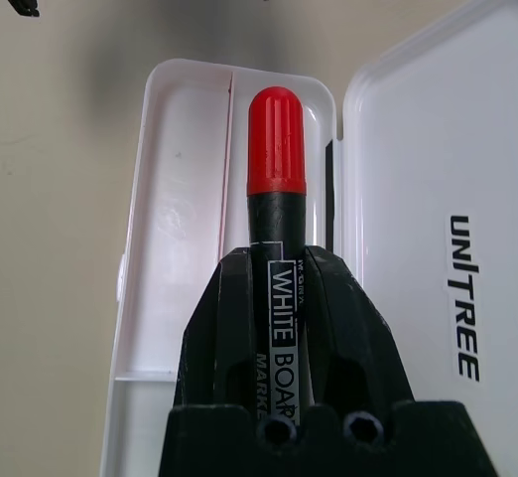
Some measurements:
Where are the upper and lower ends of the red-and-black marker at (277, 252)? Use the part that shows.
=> (275, 86) and (278, 423)
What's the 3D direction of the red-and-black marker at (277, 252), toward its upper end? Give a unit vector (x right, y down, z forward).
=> x=0.00, y=-0.99, z=0.17
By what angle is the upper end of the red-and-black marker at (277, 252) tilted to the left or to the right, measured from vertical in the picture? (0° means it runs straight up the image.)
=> to the left by 1 deg
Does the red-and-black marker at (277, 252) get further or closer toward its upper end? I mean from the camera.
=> further
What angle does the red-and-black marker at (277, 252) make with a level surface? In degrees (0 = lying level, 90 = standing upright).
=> 3 deg
